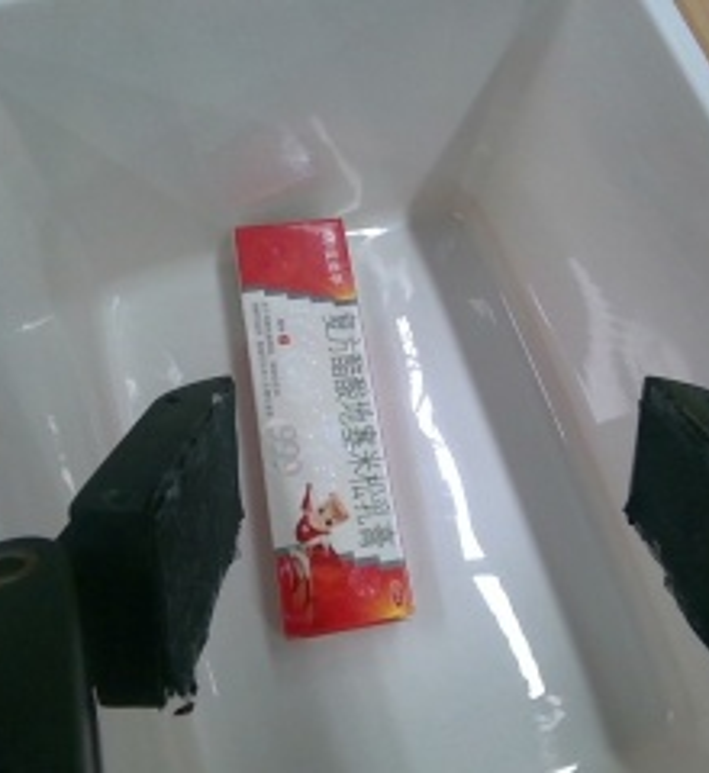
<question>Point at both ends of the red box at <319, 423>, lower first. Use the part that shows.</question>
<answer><354, 629> and <286, 220></answer>
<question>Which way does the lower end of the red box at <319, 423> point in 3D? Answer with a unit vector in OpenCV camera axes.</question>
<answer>(0.17, 0.94, -0.30)</answer>
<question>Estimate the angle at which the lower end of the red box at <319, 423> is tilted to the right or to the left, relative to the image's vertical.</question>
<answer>Right by 9 degrees</answer>
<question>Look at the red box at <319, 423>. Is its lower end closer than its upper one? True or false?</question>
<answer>True</answer>
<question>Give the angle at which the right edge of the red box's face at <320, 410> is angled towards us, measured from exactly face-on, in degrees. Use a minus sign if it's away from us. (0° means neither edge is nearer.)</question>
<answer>-2</answer>
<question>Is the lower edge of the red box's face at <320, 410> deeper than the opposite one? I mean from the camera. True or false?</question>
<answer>False</answer>
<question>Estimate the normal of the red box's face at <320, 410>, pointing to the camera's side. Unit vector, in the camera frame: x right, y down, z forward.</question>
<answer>(0.07, -0.32, -0.94)</answer>
